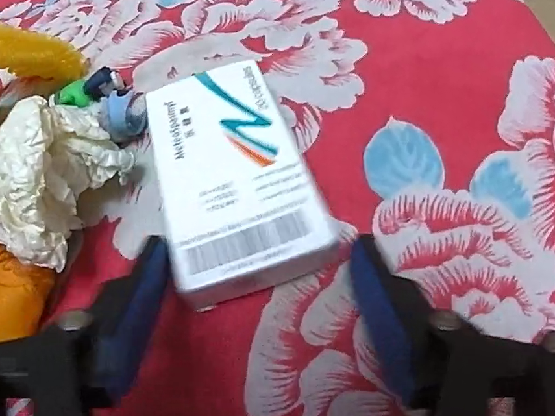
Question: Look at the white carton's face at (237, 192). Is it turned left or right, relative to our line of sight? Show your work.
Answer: Normal (right, down, forward): (-0.11, -0.46, -0.88)
Result: Left

